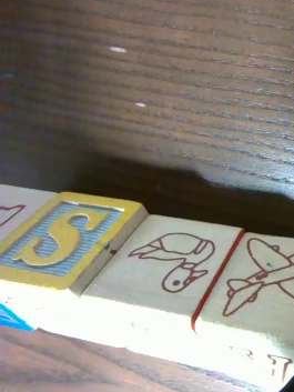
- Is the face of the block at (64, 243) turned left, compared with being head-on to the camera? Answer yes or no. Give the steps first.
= Normal (right, down, forward): (-0.40, -0.68, -0.61)
Result: yes
